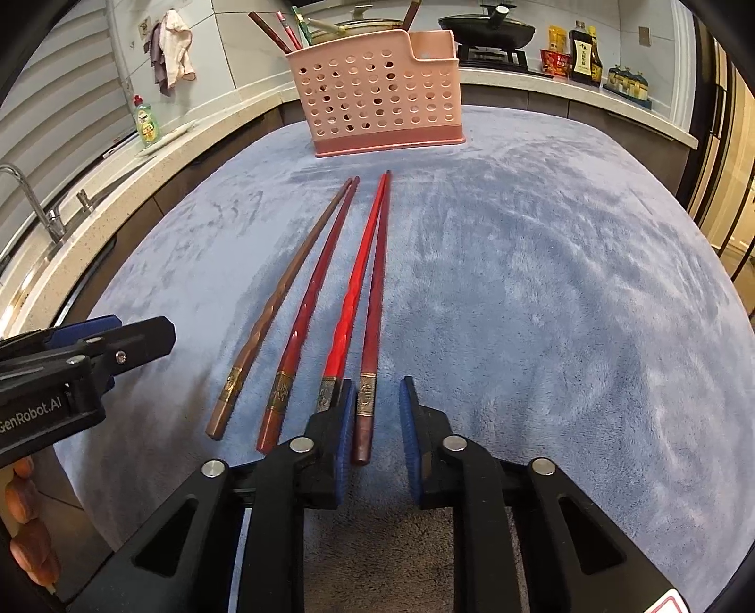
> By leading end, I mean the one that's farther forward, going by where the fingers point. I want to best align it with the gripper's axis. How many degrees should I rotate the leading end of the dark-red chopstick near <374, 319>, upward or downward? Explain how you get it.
Ends: upper <387, 172>; lower <361, 465>
Axis, lower to upper (right, down, forward): [0.07, -0.77, 0.64]
Fingers: [0.00, -0.22, 0.98]
Result: Turn it 38 degrees down.
